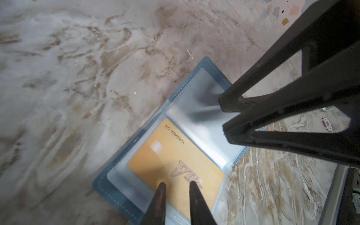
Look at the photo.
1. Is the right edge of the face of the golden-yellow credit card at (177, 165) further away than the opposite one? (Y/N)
Y
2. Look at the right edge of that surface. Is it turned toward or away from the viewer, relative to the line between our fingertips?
Away from the viewer
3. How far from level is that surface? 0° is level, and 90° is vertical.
2°
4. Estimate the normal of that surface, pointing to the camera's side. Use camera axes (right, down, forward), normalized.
(0.42, -0.35, -0.84)
